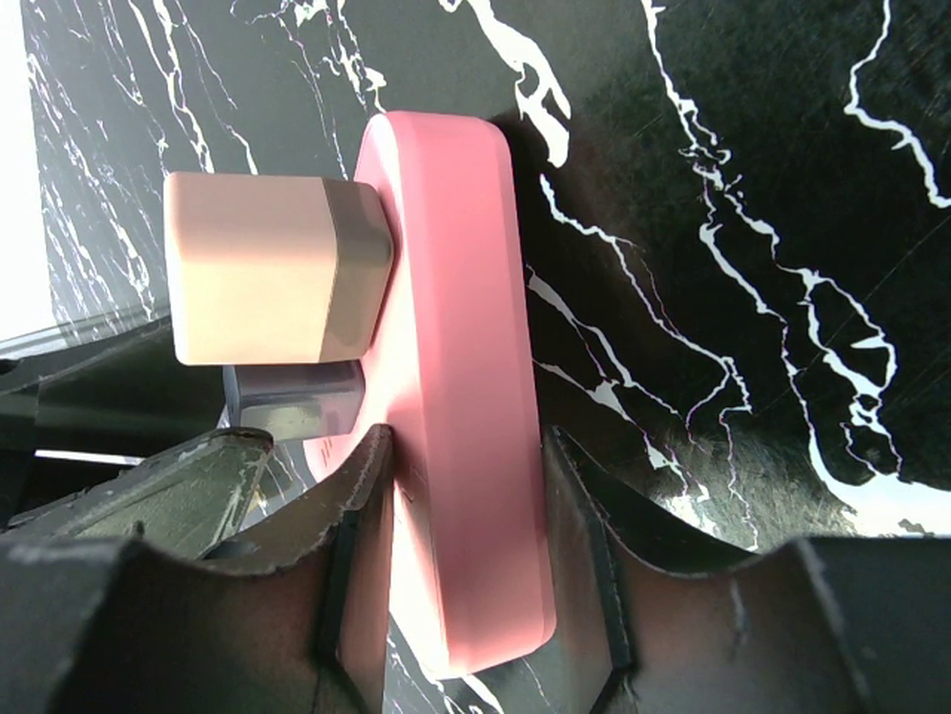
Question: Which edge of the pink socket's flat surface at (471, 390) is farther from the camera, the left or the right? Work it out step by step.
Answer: Normal (right, down, forward): x=0.24, y=-0.01, z=-0.97
Result: right

